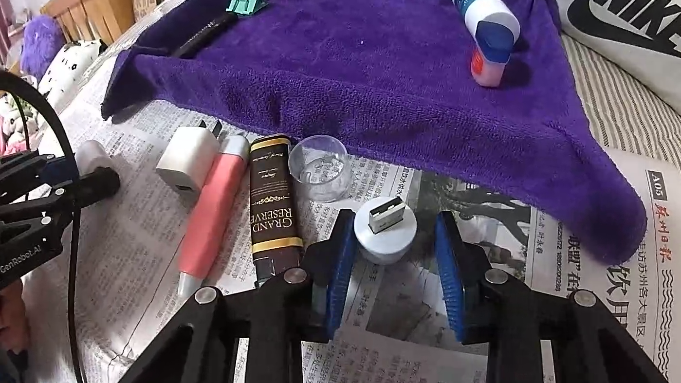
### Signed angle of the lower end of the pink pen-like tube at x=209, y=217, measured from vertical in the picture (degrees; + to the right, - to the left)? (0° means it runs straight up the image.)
-19

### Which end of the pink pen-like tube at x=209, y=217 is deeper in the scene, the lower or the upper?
the upper end

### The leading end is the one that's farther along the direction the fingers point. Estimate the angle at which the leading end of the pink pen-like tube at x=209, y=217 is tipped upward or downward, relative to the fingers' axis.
37° upward

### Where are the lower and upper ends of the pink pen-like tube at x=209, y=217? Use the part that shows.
x=186, y=300 and x=241, y=136

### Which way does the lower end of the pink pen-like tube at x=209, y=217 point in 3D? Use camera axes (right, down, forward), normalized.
x=-0.17, y=0.87, z=-0.46

